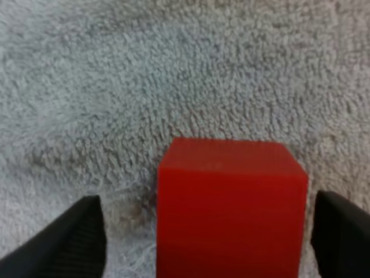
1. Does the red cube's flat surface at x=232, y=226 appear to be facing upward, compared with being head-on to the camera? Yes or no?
No
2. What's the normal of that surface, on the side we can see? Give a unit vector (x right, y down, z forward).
(-0.05, 0.16, -0.99)
